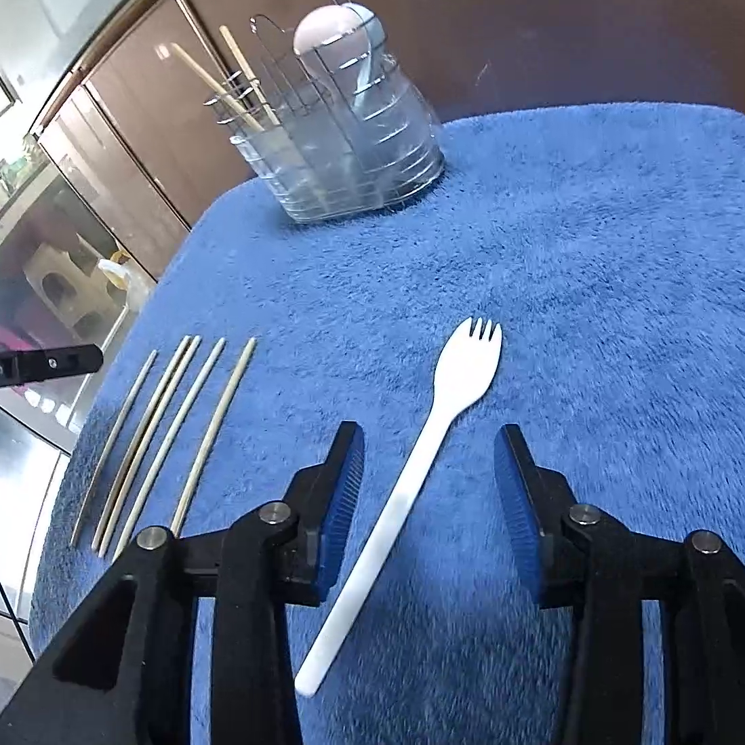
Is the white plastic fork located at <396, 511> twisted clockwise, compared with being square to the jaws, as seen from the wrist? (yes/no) Yes.
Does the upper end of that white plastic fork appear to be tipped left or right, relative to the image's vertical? Right.
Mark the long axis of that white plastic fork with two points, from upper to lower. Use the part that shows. <488, 319> and <299, 694>
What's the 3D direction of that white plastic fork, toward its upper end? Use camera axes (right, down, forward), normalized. (0.47, -0.85, 0.25)
